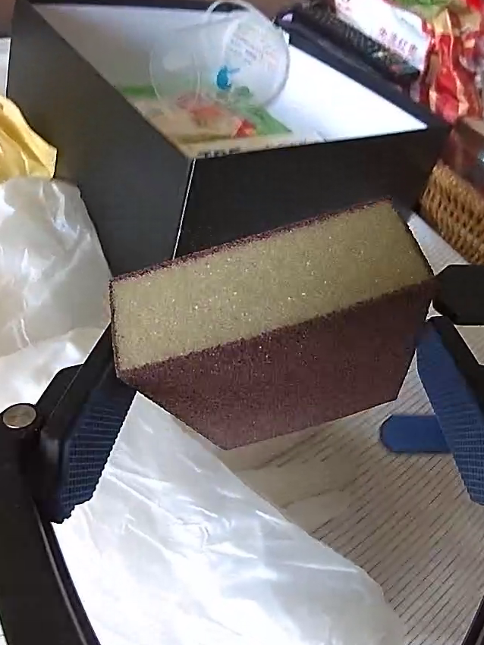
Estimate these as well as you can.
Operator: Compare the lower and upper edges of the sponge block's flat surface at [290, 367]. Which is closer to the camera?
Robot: the upper edge
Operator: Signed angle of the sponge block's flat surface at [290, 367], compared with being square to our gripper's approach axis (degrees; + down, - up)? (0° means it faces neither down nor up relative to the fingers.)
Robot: 31
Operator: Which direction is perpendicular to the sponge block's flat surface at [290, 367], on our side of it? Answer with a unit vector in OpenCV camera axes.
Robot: x=0.19, y=0.85, z=-0.49
